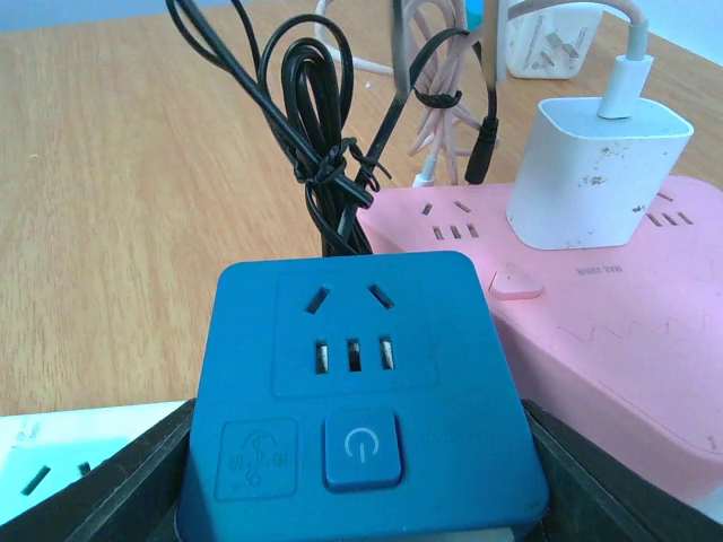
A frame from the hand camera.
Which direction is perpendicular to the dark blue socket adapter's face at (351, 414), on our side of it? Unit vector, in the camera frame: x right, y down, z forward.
x=0.02, y=-0.66, z=-0.76
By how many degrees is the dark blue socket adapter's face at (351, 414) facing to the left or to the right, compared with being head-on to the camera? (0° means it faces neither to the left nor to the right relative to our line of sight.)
0 deg
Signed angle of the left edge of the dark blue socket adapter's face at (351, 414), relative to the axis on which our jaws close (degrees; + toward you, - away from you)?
1
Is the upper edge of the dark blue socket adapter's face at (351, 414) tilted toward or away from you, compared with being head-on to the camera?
away
